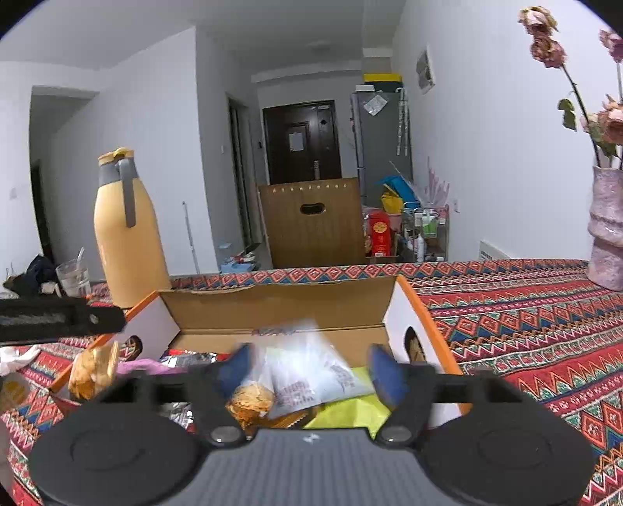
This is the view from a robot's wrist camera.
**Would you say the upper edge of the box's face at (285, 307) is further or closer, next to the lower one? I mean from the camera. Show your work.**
Normal (right, down, forward): [-0.07, 0.27, -0.96]
Result: closer

